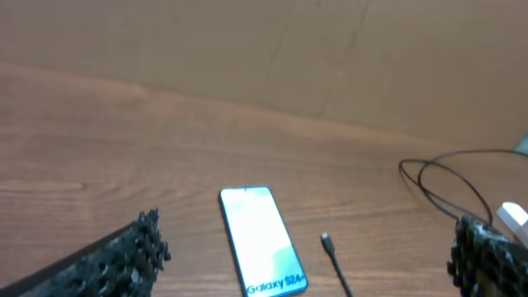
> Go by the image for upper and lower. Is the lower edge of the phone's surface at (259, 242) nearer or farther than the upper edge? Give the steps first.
Normal (right, down, forward): x=0.24, y=-0.76, z=-0.61
Result: nearer
